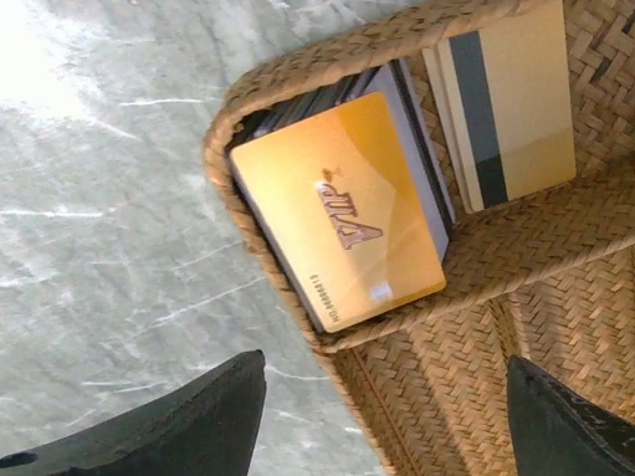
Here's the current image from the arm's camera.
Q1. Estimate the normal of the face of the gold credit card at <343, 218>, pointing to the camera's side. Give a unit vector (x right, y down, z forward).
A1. (0.08, 0.46, -0.89)

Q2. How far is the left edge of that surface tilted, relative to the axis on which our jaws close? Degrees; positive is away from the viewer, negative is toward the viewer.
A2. -13

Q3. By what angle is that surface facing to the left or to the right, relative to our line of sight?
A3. 7 deg to the right

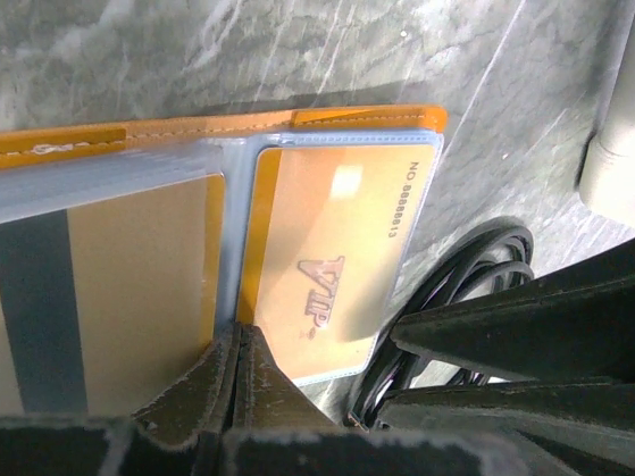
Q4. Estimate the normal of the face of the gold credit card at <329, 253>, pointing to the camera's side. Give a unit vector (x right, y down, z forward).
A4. (0.47, 0.50, -0.72)

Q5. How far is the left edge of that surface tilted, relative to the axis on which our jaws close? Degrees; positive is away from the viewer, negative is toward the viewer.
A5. -24

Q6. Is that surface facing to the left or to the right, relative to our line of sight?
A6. To the right

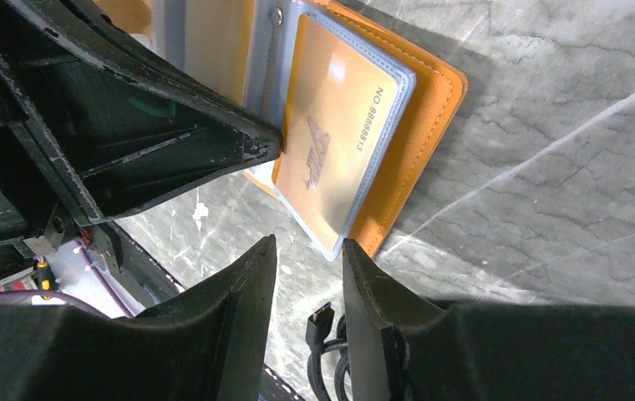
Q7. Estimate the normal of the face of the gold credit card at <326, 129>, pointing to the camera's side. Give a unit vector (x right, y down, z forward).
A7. (-0.77, 0.30, -0.56)

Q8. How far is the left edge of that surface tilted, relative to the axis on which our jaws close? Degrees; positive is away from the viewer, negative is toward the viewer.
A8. 50

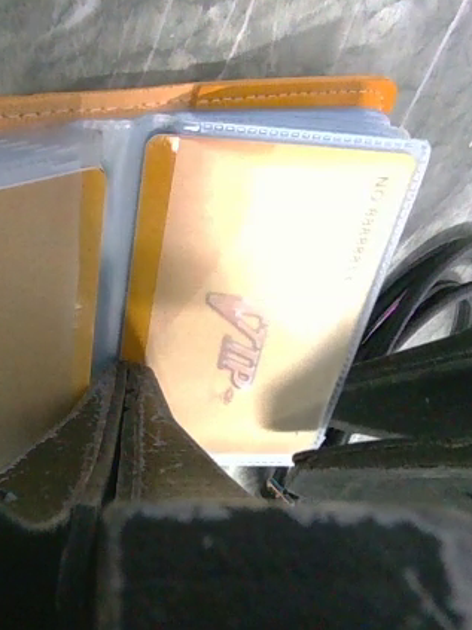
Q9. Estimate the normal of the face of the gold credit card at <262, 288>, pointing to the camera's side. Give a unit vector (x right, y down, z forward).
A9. (0.21, 0.60, -0.77)

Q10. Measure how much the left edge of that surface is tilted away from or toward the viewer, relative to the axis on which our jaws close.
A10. 7 deg toward the viewer

